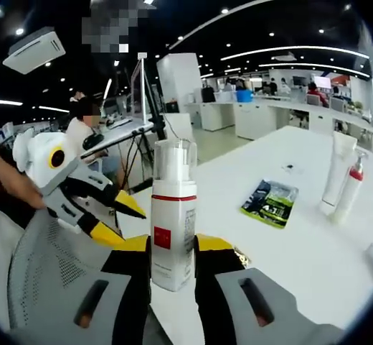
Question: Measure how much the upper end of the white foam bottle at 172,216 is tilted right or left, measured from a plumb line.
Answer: Right by 21°

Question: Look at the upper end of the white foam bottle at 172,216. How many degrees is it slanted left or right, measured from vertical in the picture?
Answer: Right by 3°

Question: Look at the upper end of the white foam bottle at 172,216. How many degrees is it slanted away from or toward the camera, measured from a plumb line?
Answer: Away from the camera by 28°

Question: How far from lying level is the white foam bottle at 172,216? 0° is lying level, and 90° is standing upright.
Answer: 57°

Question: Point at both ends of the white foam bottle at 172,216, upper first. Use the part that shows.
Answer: 177,139 and 168,291

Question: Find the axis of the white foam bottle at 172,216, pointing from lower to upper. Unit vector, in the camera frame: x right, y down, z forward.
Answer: (0.05, -1.00, 0.05)

